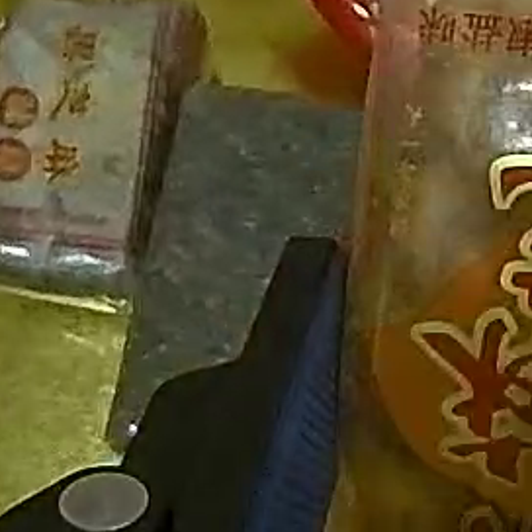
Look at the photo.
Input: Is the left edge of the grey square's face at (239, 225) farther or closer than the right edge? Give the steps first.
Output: Normal (right, down, forward): [-0.16, -0.31, -0.94]
Result: farther
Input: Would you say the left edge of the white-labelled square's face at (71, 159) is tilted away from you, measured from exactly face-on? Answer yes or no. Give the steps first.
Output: Normal (right, down, forward): [-0.11, -0.23, -0.97]
Result: yes
